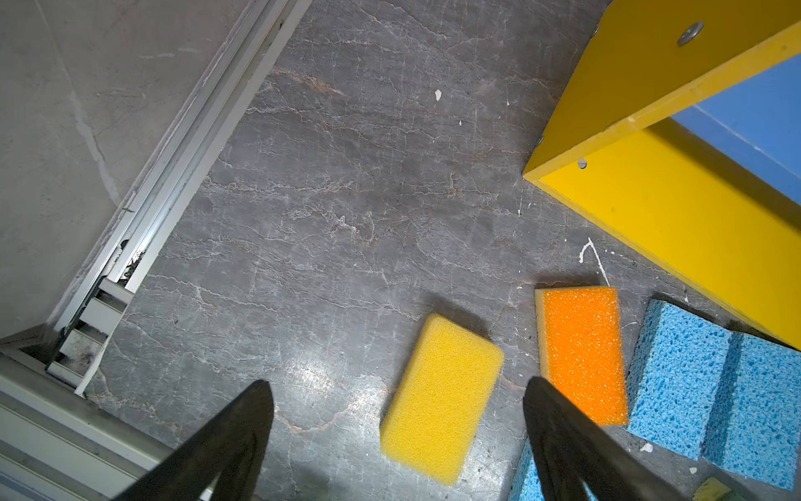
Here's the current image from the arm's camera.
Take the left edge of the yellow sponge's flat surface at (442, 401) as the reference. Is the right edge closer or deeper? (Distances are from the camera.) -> deeper
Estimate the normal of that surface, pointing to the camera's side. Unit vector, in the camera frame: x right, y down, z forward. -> [0.09, -0.02, -1.00]
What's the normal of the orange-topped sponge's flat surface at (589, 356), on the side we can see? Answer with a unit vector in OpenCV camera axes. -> [0.05, -0.02, -1.00]
